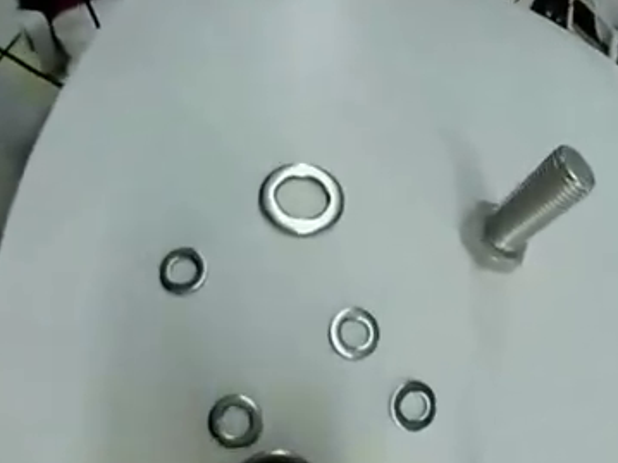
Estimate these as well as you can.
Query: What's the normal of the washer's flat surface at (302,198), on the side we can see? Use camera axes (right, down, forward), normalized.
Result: x=0.12, y=-0.46, z=-0.88
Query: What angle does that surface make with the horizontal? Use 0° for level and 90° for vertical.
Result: 0°
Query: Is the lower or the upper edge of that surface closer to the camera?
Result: The lower edge
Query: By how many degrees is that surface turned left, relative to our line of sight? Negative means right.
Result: -7
